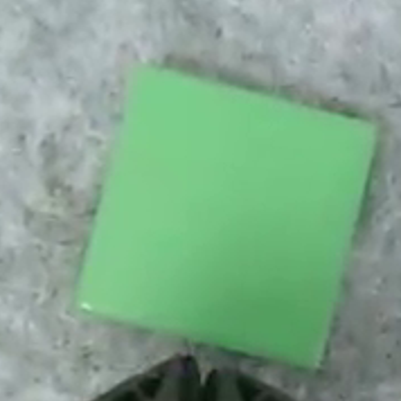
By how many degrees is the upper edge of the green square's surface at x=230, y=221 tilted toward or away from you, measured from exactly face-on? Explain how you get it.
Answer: Normal (right, down, forward): [0.08, -0.07, -0.99]
Result: 3° away from me
